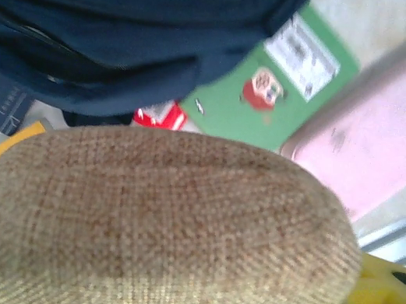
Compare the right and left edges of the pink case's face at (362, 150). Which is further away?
right
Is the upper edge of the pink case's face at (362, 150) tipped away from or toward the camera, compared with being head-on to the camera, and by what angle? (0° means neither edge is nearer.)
8 degrees toward
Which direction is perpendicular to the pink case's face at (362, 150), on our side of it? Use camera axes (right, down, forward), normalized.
(0.18, 0.13, -0.97)
